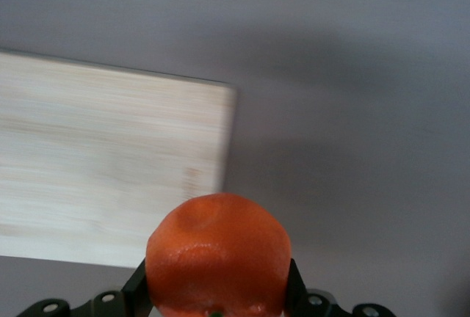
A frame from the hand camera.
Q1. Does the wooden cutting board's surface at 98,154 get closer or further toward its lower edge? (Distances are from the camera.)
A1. Further.

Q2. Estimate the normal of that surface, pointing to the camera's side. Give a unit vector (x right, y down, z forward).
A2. (0.02, 0.48, -0.88)

